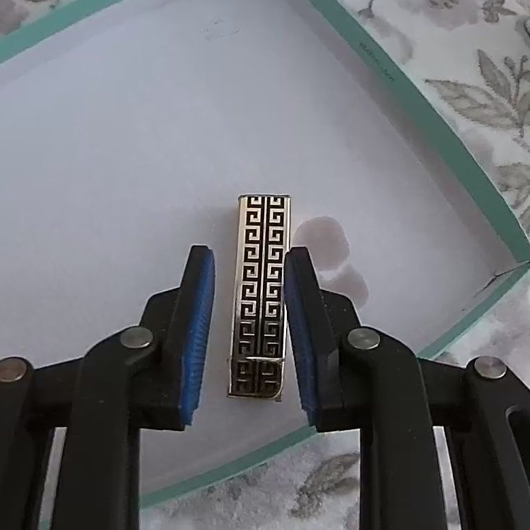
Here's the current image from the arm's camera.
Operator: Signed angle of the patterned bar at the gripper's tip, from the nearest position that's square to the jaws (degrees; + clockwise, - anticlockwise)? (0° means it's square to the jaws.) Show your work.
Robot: Ends: upper [265, 194]; lower [254, 399]
Axis, lower to upper (right, down, forward): (0.04, -0.99, 0.16)
Fingers: (-0.05, -0.51, 0.86)
Result: 4
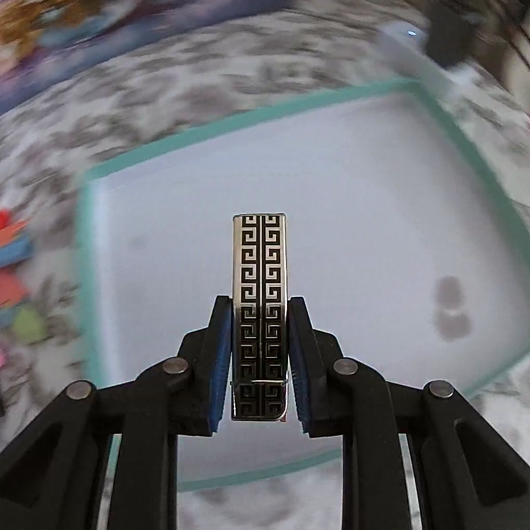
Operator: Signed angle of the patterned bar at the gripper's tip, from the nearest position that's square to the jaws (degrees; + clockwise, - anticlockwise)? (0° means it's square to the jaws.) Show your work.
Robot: Ends: upper [258, 214]; lower [260, 420]
Axis, lower to upper (right, down, forward): (-0.02, -0.98, 0.21)
Fingers: (-0.03, -0.39, 0.92)
Result: -1
